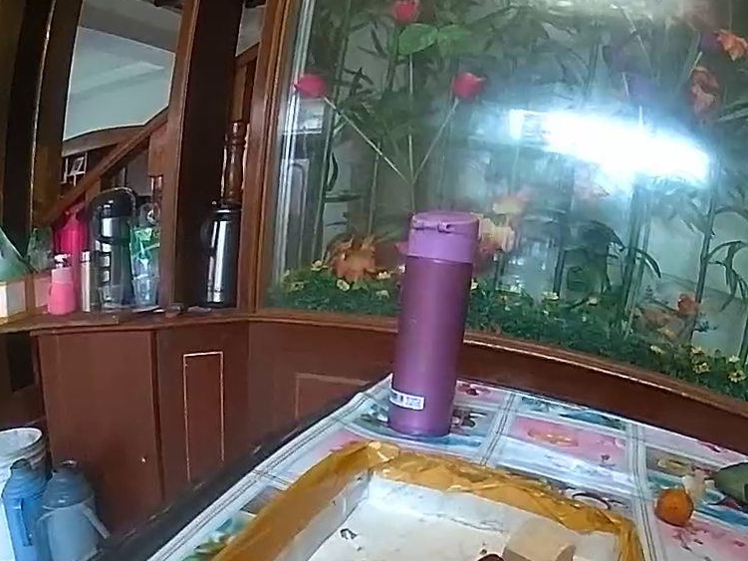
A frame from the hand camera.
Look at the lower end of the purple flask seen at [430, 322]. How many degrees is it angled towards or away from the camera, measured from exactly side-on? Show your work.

Ends: lower [418, 437]; upper [442, 209]
Axis, upper to lower (right, down, forward): (-0.07, 1.00, 0.04)
Result: away from the camera by 6 degrees

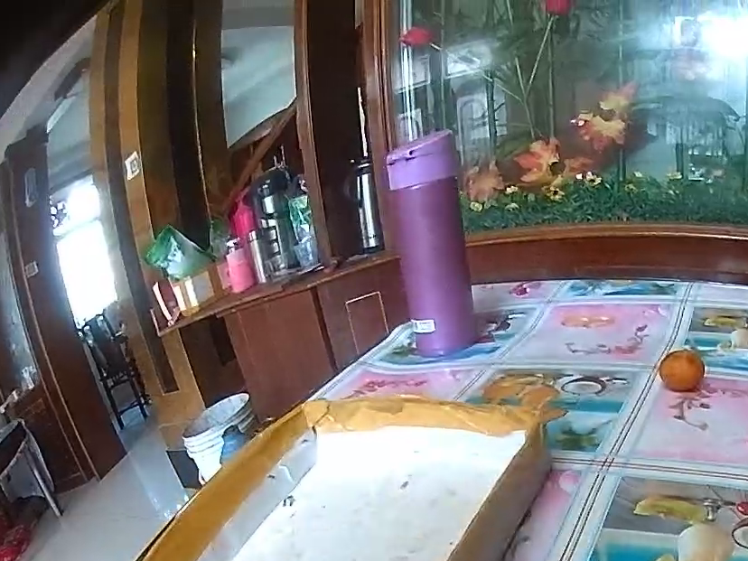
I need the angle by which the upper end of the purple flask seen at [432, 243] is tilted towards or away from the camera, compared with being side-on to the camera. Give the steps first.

Ends: upper [421, 135]; lower [449, 353]
Axis, lower to upper (right, down, forward): (-0.24, -0.96, -0.15)
Result: towards the camera by 7 degrees

